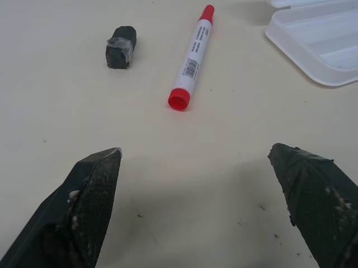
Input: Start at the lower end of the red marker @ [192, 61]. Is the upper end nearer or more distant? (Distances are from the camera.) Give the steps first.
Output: Ends: upper [211, 5]; lower [176, 110]
Axis, lower to upper (right, down, forward): x=0.23, y=-0.77, z=0.59
Result: more distant
